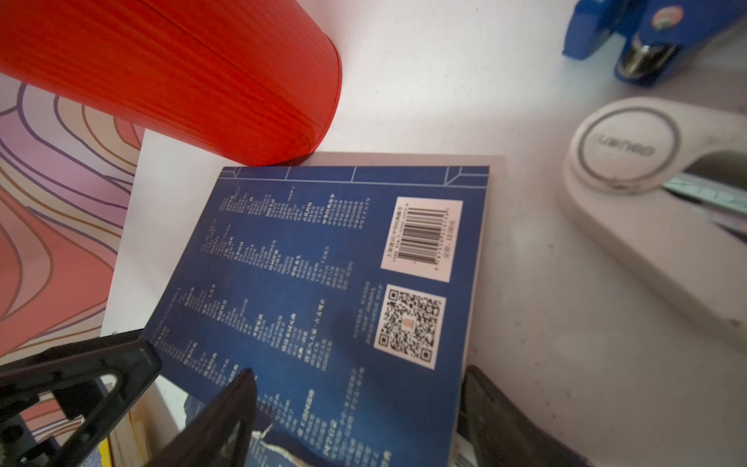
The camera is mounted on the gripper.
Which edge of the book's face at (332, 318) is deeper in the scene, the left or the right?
left
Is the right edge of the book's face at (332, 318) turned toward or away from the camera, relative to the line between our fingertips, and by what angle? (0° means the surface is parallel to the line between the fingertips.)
toward by 25°
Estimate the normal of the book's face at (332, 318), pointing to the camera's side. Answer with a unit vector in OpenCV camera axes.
[-0.38, -0.33, -0.87]
